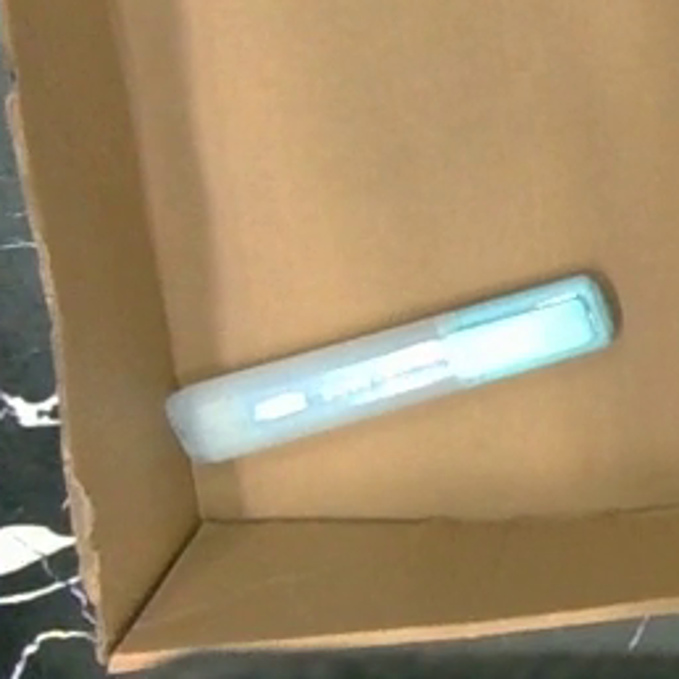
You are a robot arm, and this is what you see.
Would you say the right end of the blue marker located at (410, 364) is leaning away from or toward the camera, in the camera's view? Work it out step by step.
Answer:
Ends: right (607, 304); left (177, 435)
Axis, left to right (right, down, forward): [0.90, -0.31, -0.30]
Result: Toward
